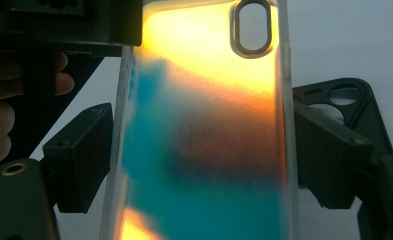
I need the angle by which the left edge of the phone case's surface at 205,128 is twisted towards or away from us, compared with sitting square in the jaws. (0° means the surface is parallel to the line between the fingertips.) 8° away from us
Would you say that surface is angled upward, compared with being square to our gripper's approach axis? yes
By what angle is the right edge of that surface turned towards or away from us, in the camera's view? 1° towards us
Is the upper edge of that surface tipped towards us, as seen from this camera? no
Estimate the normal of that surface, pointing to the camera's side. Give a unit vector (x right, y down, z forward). x=-0.06, y=-0.26, z=-0.96
